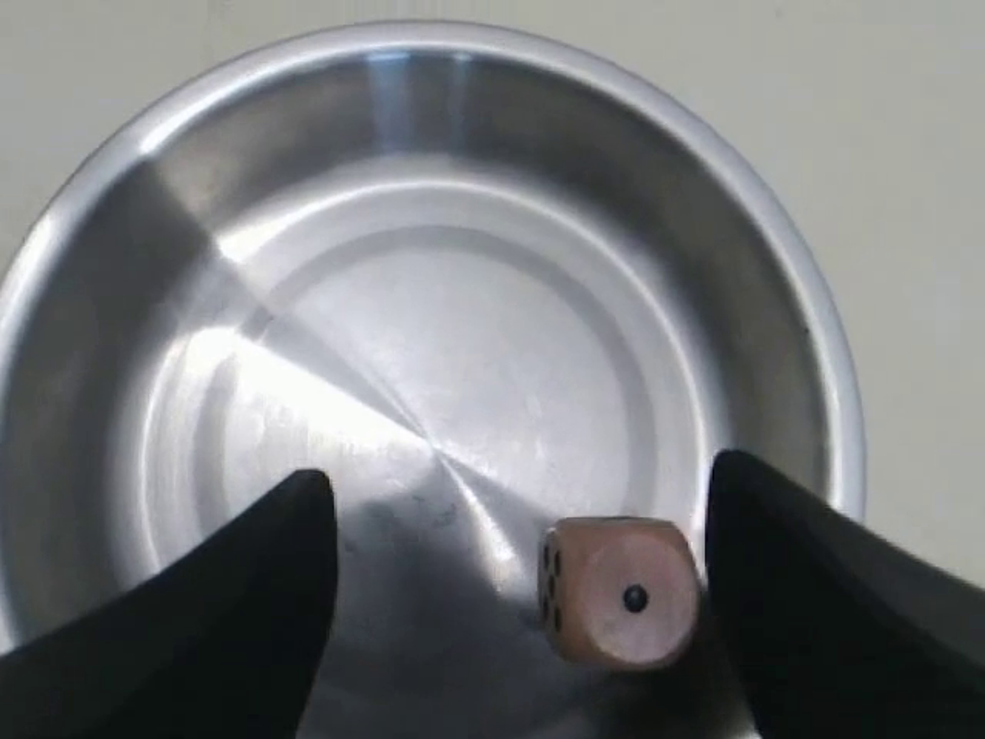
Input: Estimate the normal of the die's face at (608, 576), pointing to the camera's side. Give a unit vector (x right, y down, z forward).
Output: x=0.15, y=-0.16, z=-0.98
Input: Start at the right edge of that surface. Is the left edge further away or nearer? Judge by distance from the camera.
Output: Nearer.
